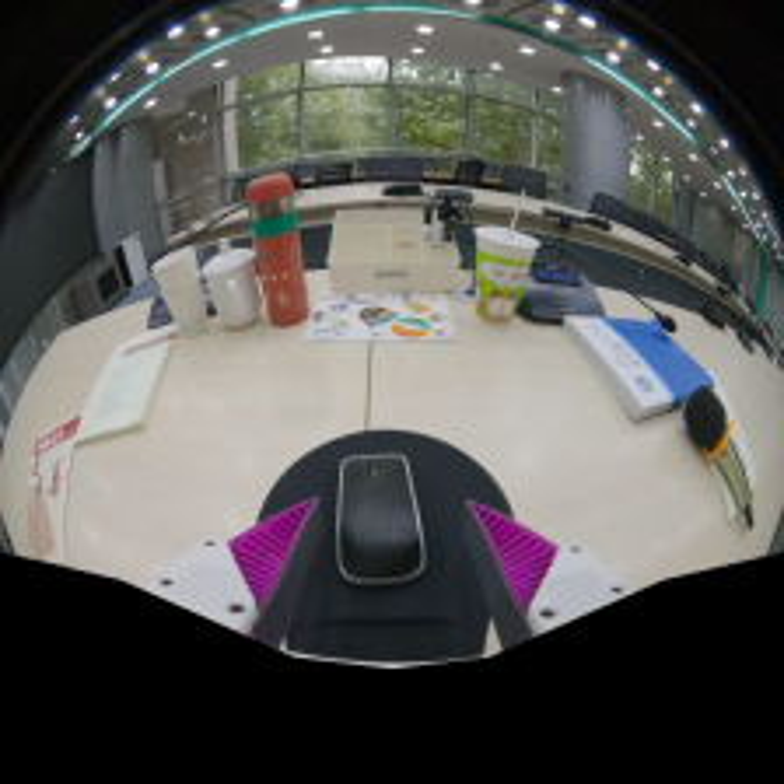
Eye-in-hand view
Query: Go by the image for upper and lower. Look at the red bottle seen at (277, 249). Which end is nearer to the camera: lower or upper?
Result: Upper.
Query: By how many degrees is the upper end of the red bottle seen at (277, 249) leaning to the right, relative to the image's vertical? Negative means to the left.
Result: -9
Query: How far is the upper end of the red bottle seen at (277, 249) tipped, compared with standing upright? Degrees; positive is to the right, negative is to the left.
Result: 1
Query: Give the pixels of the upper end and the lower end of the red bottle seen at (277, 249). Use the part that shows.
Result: (268, 175) and (291, 324)
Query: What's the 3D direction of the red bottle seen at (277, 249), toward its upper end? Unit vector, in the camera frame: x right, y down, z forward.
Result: [-0.01, -0.74, -0.67]
